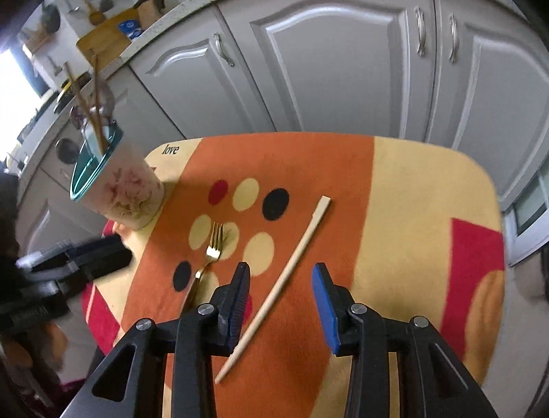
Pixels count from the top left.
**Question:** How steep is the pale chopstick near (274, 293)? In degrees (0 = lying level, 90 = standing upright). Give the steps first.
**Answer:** Ends: upper (328, 197); lower (215, 383)
Axis, lower to upper (right, down, forward): (0.51, -0.81, 0.29)
Up: (-0.32, -0.49, -0.81)
Result: 0°

